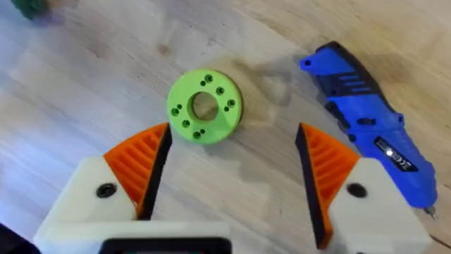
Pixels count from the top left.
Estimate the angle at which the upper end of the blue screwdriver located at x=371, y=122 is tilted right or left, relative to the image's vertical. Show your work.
Ends: upper x=315, y=48; lower x=439, y=211
Result: 37 degrees left.
